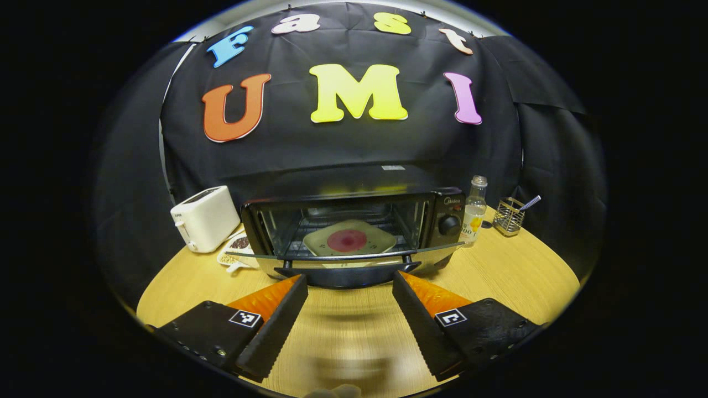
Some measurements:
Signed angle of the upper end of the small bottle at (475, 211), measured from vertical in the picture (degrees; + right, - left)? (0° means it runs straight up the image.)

9

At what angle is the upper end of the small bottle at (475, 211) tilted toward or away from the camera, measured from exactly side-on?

11° toward the camera

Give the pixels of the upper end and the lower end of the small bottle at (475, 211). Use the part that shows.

(478, 175) and (467, 247)

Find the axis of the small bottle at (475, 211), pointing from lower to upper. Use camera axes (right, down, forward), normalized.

(0.02, -0.99, -0.15)

